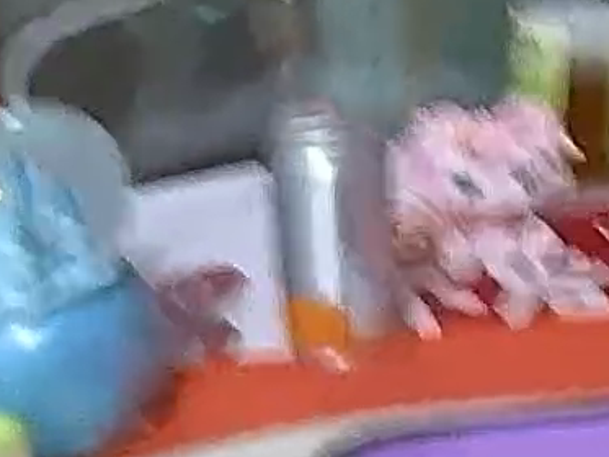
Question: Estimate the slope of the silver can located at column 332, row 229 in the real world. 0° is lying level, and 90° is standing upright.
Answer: 80°

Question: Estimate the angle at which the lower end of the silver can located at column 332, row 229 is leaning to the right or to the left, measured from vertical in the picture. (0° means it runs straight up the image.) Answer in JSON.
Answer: {"direction": "right", "degrees": 7}

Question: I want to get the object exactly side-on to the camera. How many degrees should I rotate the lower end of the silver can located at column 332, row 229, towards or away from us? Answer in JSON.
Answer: {"turn": "towards", "degrees": 13}

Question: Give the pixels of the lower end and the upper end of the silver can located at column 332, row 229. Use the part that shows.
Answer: column 351, row 364 and column 317, row 95

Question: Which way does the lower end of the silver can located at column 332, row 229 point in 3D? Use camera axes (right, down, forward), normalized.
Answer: x=0.17, y=0.96, z=0.21

